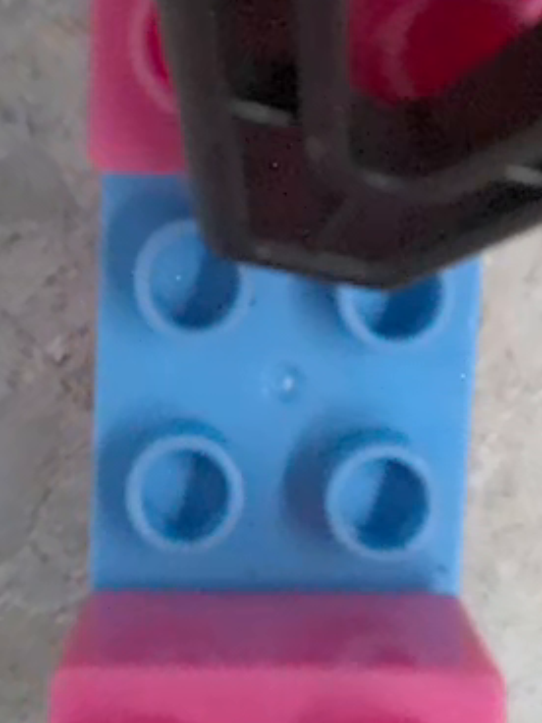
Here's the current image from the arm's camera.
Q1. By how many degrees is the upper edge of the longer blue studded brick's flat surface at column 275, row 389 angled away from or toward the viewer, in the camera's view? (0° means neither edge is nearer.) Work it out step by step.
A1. Normal (right, down, forward): x=-0.04, y=0.09, z=-1.00
Result: Toward by 6°.

